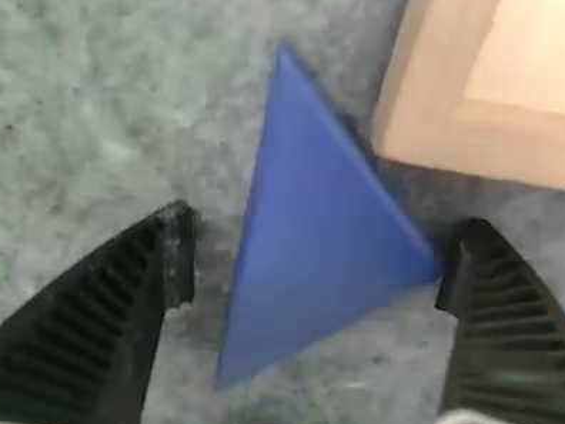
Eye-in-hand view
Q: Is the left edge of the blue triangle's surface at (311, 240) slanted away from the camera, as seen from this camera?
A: no
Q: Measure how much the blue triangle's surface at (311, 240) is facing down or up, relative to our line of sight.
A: down by 37°
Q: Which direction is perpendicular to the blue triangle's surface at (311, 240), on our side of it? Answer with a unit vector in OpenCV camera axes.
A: x=0.09, y=0.56, z=-0.82
